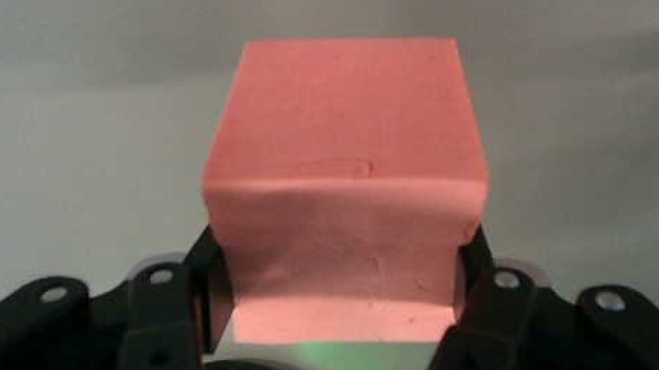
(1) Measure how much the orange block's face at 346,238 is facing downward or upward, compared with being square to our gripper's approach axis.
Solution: down by 23°
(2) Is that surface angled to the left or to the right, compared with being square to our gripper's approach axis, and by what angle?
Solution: right by 1°
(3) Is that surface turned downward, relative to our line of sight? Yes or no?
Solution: yes
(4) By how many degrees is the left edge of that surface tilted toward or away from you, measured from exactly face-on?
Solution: away by 2°
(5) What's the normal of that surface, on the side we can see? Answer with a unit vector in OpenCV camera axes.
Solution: (-0.05, 0.69, -0.73)
